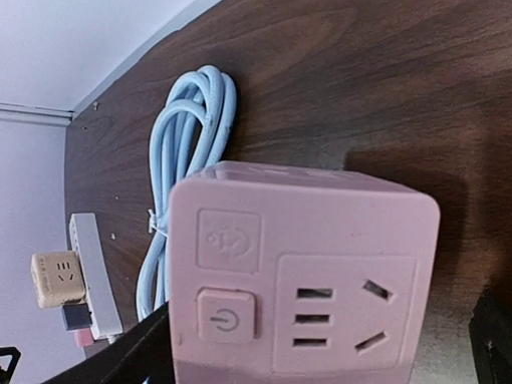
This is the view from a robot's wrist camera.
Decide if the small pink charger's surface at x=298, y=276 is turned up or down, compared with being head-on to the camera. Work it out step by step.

Normal (right, down, forward): x=-0.03, y=0.11, z=-0.99
Result: down

